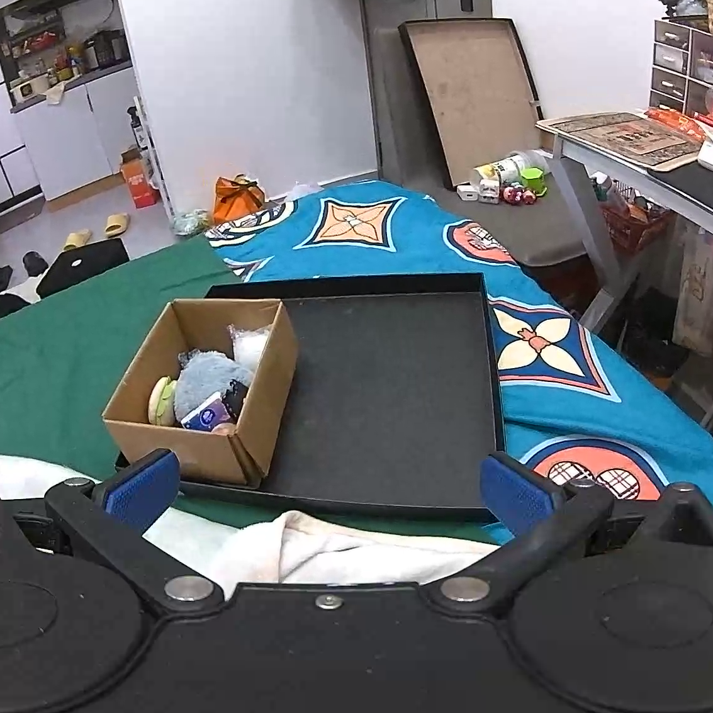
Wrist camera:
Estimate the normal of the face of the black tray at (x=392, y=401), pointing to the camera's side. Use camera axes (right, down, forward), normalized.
(-0.11, -0.70, -0.71)
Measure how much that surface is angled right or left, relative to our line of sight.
Left by 4°
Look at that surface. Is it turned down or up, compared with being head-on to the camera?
Up
